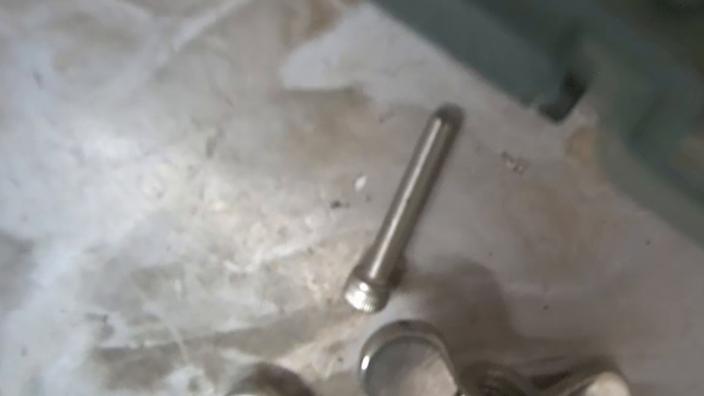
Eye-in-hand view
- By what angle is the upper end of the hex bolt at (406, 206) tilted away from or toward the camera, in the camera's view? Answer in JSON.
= {"direction": "toward", "degrees": 23}
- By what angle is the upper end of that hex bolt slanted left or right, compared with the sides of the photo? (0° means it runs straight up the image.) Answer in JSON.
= {"direction": "right", "degrees": 25}
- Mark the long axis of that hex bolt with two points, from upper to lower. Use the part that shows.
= (452, 105) and (358, 310)
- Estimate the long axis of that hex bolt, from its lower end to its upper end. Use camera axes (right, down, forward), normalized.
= x=0.36, y=-0.84, z=-0.40
